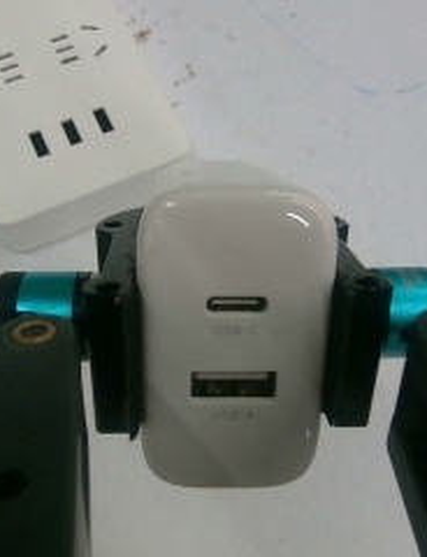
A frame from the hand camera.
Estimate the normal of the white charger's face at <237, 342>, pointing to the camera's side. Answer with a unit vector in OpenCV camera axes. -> x=0.07, y=0.27, z=-0.96
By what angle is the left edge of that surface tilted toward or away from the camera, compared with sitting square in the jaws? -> 0°
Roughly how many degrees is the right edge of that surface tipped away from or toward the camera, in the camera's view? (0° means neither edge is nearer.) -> 7° away from the camera
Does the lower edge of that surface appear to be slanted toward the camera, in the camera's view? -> No
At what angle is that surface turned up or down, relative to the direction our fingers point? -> 3° up
